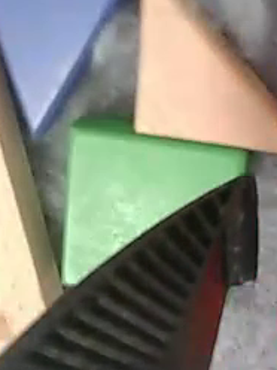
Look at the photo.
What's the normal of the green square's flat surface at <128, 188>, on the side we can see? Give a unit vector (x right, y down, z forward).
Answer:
(-0.25, 0.40, -0.88)
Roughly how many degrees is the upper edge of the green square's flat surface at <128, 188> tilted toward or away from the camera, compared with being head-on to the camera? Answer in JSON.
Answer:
{"direction": "toward", "degrees": 25}
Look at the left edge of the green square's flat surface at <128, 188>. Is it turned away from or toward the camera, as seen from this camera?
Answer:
away
